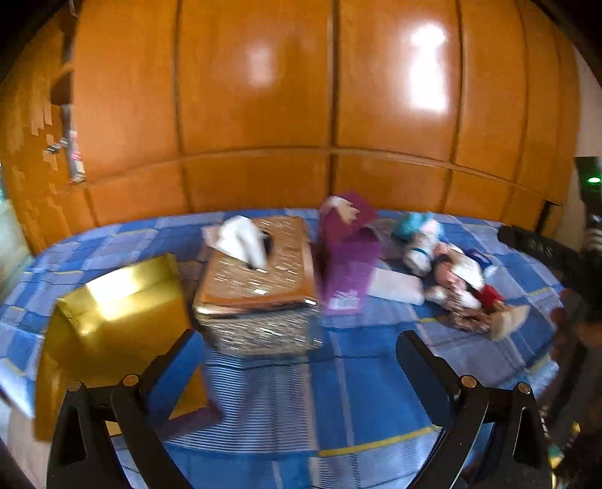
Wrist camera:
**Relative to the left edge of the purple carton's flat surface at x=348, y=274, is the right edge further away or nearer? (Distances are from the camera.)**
Further away

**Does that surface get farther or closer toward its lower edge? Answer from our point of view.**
Farther

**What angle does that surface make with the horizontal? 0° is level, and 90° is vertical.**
88°

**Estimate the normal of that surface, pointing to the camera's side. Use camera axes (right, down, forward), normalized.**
[0.13, 0.51, -0.85]

